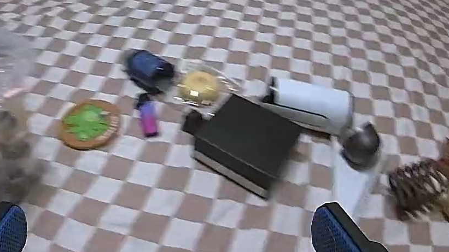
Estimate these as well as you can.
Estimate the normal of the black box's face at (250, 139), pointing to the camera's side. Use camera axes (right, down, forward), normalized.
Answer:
[0.07, -0.66, -0.75]
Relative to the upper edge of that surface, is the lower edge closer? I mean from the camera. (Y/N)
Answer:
Y
